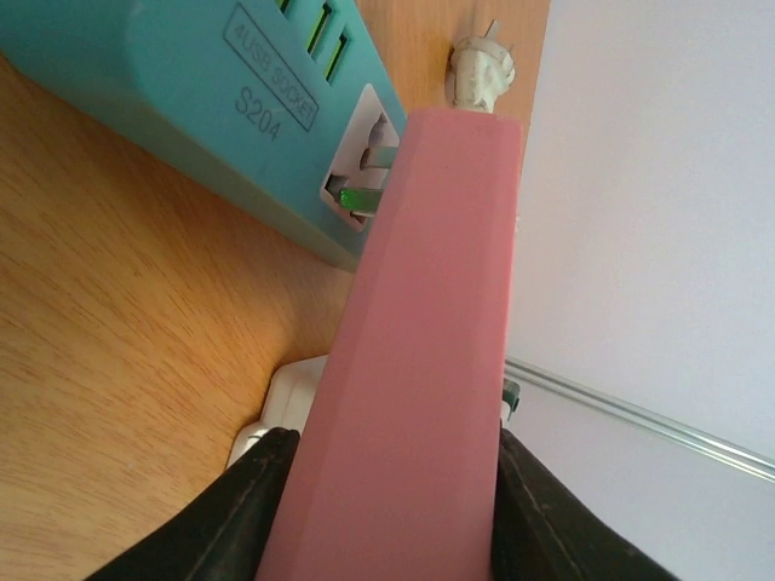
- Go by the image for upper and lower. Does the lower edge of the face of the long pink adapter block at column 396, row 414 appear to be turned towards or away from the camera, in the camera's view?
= towards
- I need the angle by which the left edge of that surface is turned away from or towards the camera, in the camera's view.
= 5° towards
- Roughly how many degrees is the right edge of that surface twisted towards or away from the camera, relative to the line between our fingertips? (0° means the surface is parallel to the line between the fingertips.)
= 3° away
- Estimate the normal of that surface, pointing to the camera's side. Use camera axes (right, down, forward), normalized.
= (0.06, -0.57, -0.82)
